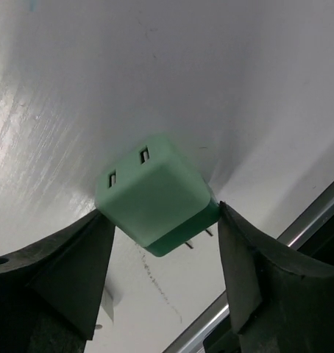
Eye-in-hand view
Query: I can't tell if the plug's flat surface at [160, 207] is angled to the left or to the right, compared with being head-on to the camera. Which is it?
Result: To the right
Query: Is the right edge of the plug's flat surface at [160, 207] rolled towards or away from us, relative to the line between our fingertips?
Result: Away from us
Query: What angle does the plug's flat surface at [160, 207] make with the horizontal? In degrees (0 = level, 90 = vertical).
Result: 2 degrees
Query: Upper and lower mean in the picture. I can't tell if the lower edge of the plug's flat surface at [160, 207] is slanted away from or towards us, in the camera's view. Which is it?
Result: Away from us
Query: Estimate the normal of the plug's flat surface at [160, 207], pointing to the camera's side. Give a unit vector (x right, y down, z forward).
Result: (0.13, 0.54, -0.83)
